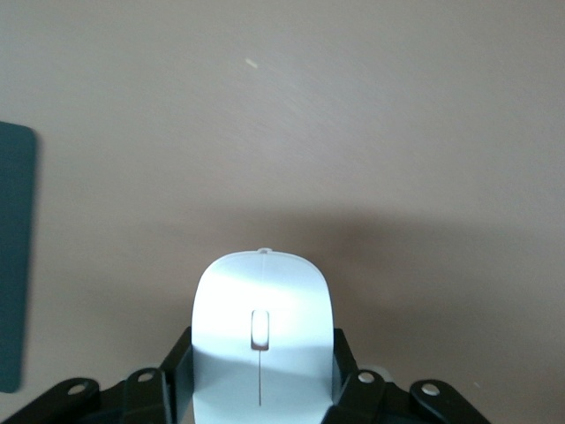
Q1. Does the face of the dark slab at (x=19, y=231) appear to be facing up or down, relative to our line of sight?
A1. Down

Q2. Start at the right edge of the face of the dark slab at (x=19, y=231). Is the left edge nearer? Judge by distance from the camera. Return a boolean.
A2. False

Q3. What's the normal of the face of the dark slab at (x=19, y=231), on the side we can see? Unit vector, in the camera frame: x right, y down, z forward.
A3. x=-0.11, y=0.14, z=-0.98

